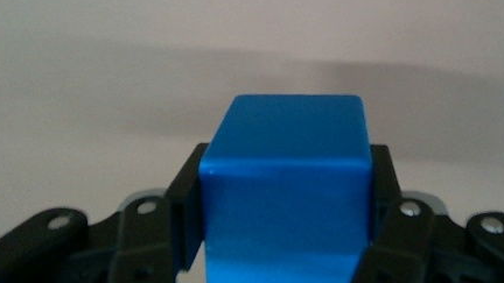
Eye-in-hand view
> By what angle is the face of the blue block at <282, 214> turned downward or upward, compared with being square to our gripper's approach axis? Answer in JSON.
{"direction": "down", "degrees": 5}
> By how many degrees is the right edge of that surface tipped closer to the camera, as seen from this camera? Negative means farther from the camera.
4
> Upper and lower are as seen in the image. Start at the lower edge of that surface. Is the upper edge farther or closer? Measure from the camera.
closer
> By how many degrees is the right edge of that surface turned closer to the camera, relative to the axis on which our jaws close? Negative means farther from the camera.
-1
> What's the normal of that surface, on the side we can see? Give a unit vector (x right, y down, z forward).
x=-0.12, y=0.48, z=-0.87
